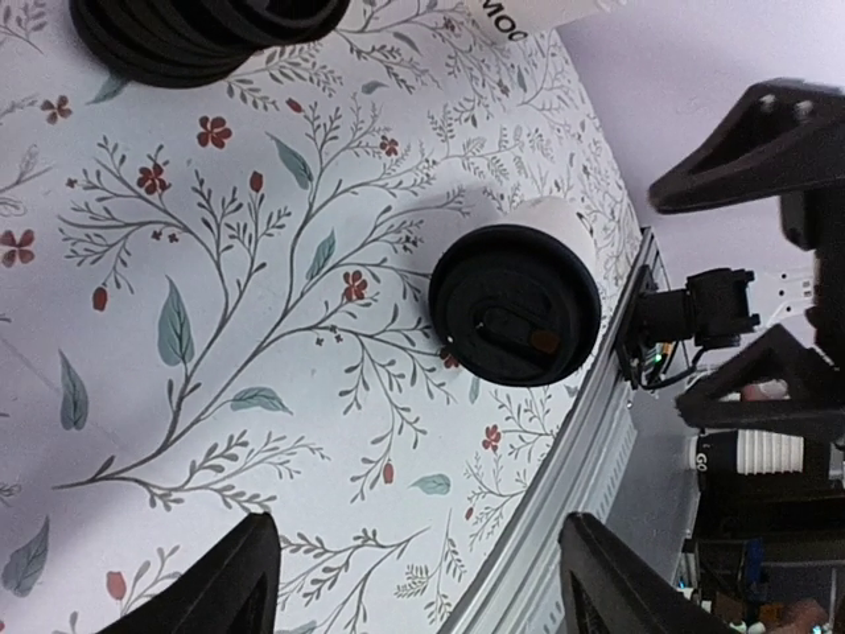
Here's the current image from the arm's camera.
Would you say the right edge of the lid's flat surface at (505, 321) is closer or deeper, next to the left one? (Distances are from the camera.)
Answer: closer
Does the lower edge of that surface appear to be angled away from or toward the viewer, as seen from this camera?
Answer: away
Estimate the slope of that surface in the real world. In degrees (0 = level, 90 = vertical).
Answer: 76 degrees
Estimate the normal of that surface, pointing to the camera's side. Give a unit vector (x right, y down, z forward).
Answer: x=-0.36, y=0.44, z=-0.82
